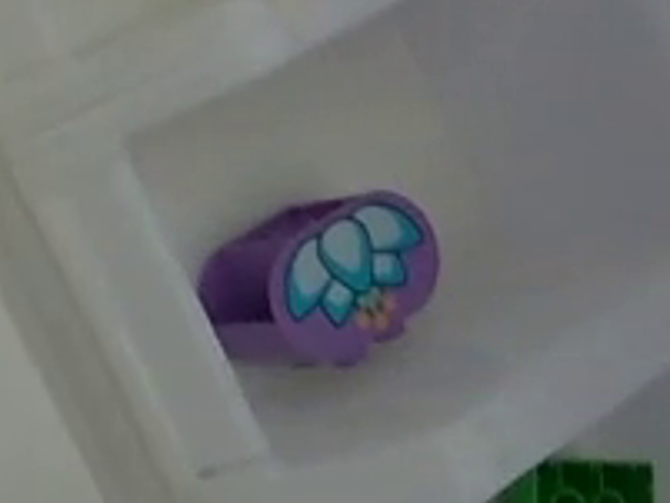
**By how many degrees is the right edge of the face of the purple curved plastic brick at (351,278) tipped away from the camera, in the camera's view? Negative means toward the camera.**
44

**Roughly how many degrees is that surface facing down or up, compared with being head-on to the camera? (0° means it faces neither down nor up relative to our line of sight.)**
Up by 6°.

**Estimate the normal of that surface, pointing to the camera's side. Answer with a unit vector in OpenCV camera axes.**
(0.68, -0.09, -0.73)

